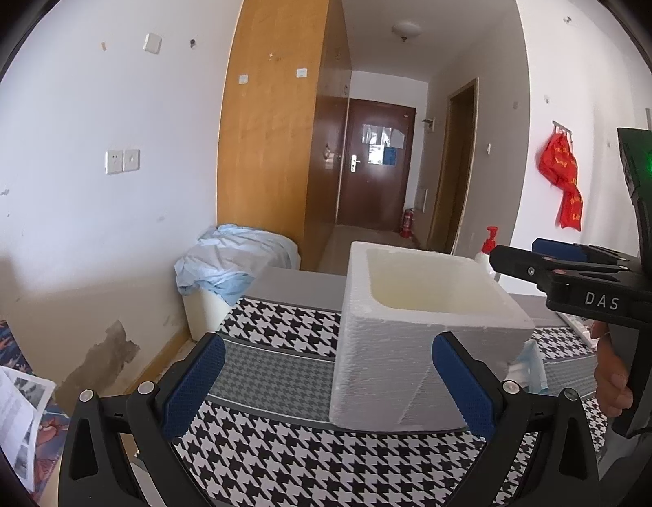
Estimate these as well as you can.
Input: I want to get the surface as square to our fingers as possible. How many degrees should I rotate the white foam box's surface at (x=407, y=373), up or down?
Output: turn it up by 7 degrees
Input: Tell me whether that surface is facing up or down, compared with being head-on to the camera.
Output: down
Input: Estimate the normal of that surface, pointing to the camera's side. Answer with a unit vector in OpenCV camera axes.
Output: (-0.10, 0.35, -0.93)
